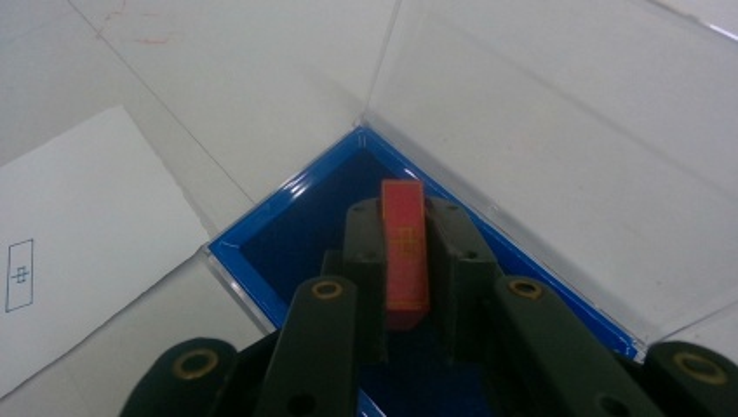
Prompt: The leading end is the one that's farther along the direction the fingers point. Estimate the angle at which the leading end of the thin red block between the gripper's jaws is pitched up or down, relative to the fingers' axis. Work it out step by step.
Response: Ends: upper column 400, row 178; lower column 412, row 329
Axis, lower to upper (right, down, forward): x=-0.04, y=-0.91, z=0.41
Fingers: x=-0.01, y=-0.31, z=0.95
Result: 48 degrees up

